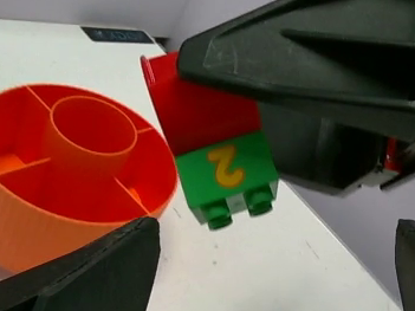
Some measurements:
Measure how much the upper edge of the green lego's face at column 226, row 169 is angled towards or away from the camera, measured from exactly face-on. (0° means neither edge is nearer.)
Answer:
10 degrees away
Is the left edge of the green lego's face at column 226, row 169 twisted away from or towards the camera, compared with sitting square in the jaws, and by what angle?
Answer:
4 degrees towards
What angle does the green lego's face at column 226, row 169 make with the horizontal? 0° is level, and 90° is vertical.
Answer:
49 degrees
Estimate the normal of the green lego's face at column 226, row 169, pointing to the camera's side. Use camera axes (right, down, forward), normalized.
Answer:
[-0.11, -0.21, -0.97]
